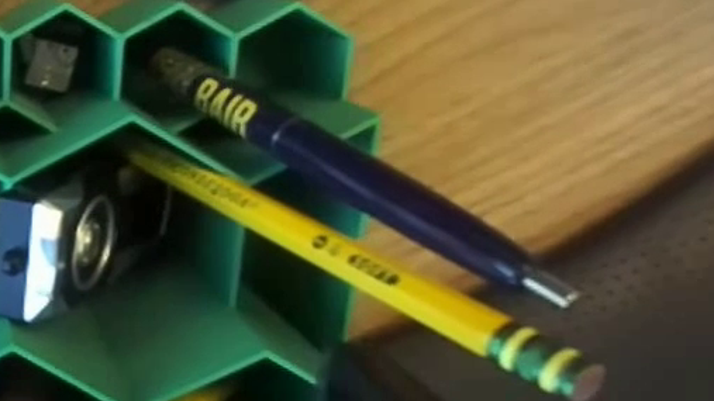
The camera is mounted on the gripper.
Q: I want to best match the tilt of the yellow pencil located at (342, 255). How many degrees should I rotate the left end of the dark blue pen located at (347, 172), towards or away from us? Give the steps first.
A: Ends: left (152, 58); right (572, 303)
Axis, right to left (right, down, forward): (-0.67, -0.46, 0.58)
Other ends: left (126, 143); right (598, 390)
Other axis, right to left: (-0.69, -0.36, 0.62)
Result: turn it 3° away from us
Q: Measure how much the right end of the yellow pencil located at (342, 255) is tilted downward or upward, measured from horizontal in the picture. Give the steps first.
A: Ends: right (598, 390); left (126, 143)
Result: 28° downward
